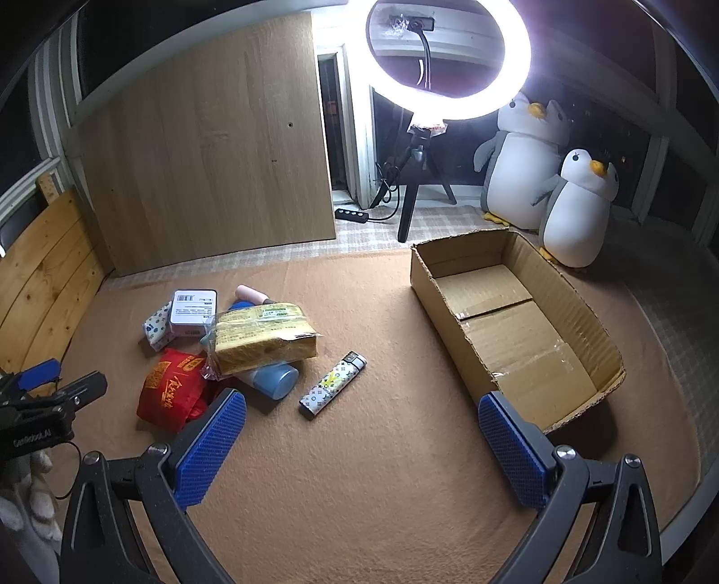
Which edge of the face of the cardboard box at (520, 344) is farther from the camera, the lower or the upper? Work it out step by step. Normal (right, down, forward): [-0.10, -0.70, -0.70]
Result: the upper edge
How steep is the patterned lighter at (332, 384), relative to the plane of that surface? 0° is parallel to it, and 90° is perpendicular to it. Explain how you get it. Ends: left (301, 413); right (362, 355)
Axis, right to left (right, down, forward): [-0.67, 0.55, -0.50]
Other normal: [-0.10, -0.70, -0.70]
Result: 2°
